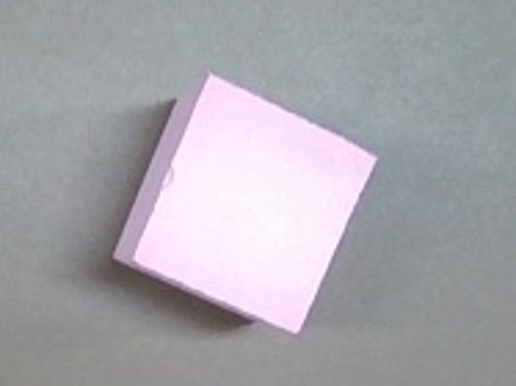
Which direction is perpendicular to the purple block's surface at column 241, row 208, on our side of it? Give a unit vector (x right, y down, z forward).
(0.22, -0.02, -0.97)

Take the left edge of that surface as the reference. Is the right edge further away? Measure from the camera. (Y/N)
Y

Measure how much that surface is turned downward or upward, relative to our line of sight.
0 degrees

